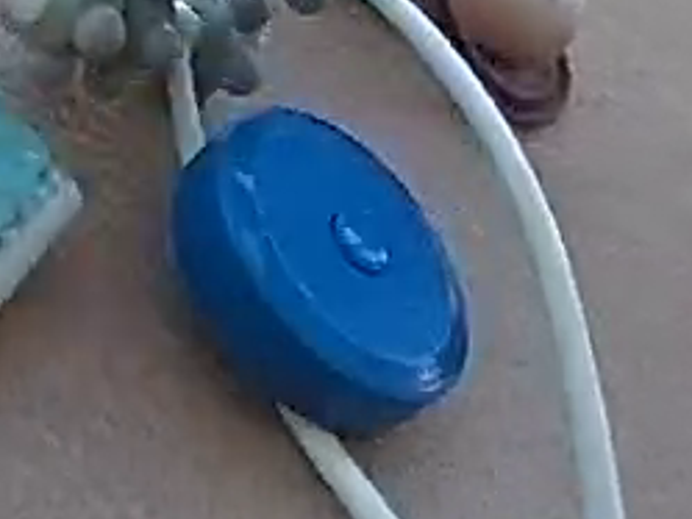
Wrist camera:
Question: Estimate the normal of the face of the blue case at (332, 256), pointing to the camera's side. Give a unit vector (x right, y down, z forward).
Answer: [0.59, -0.50, -0.64]

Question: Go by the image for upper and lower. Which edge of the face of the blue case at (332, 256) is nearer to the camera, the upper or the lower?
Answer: The lower edge

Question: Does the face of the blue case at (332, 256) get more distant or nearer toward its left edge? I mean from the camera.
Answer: Nearer

